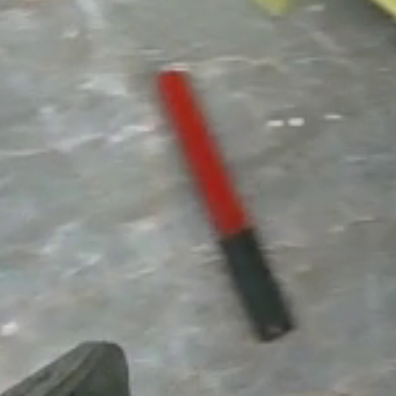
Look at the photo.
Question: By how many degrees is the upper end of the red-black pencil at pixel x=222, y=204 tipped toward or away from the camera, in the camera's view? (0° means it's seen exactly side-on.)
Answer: Away by 12°

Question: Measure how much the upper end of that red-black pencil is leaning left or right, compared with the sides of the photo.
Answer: Left by 23°

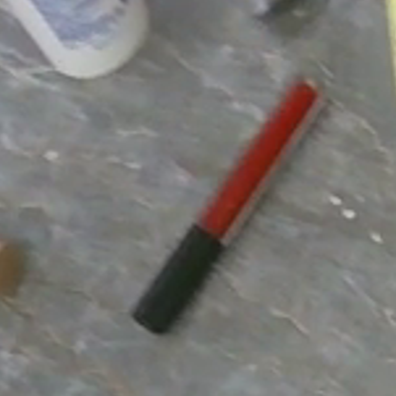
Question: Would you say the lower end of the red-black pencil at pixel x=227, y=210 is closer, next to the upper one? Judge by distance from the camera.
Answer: Yes

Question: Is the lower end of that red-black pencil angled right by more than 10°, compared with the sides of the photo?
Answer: No

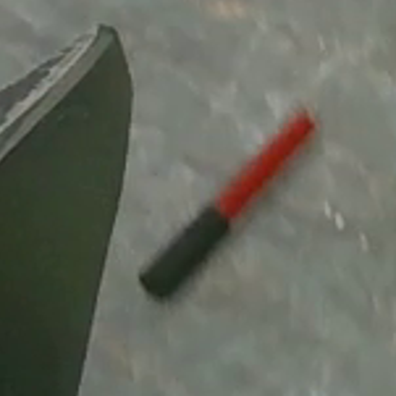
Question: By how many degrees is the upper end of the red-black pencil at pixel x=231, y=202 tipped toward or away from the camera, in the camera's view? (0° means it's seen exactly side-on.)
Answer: Away by 30°

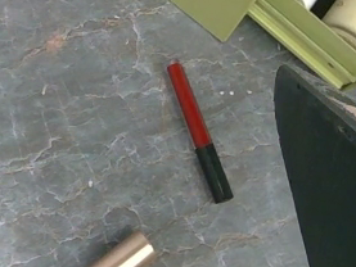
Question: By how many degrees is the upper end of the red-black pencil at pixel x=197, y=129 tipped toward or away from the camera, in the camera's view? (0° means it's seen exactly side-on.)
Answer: Away by 9°

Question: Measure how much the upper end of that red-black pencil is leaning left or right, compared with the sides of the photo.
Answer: Left by 20°

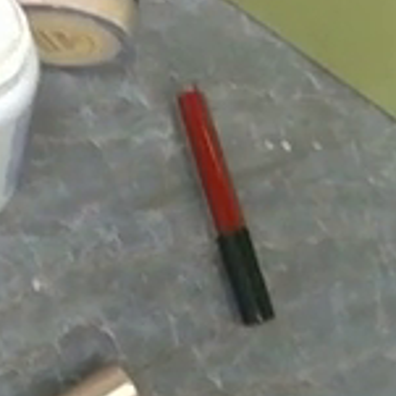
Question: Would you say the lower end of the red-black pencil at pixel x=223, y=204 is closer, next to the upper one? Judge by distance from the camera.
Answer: Yes

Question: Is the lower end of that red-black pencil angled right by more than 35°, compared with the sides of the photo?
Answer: No

